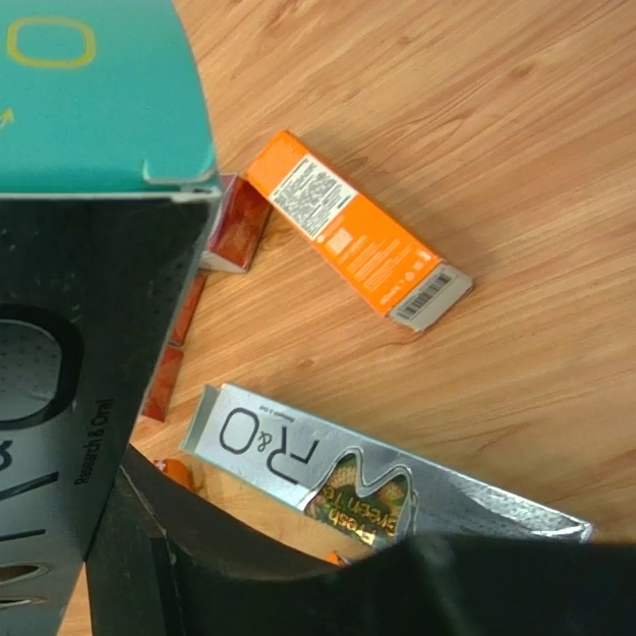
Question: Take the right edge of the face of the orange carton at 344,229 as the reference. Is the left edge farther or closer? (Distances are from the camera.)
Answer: Farther

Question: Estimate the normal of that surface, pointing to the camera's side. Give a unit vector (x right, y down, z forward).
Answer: (-0.57, -0.32, -0.76)

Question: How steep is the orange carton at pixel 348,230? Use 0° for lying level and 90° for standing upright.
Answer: 0°

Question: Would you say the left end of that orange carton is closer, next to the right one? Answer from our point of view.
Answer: No

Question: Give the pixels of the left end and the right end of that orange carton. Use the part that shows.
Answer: 260,152 and 442,315

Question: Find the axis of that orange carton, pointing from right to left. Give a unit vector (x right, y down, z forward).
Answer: (-0.49, -0.61, 0.62)

